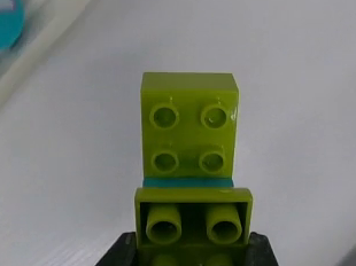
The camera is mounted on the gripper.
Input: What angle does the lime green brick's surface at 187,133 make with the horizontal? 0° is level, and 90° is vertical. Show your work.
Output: Normal (right, down, forward): (0.02, 0.33, -0.94)
Up: (0.41, 0.10, -0.91)
Result: 26 degrees
